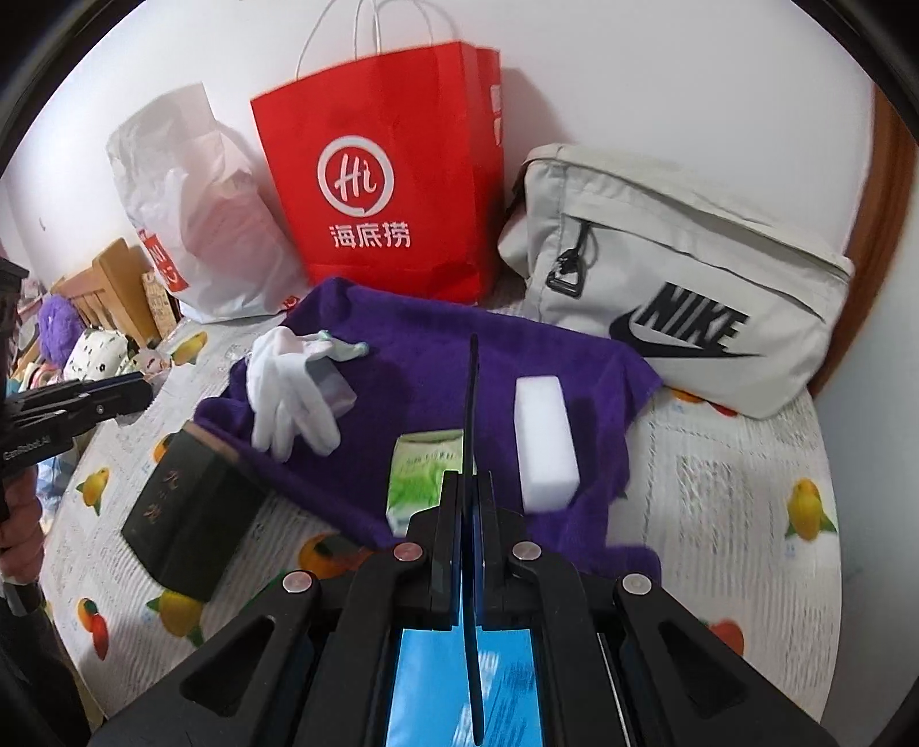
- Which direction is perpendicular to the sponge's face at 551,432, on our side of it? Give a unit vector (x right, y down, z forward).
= [-0.09, -0.66, -0.75]
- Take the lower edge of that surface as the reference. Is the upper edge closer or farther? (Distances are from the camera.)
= Farther
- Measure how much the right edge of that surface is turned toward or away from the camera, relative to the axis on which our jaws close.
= 4° toward
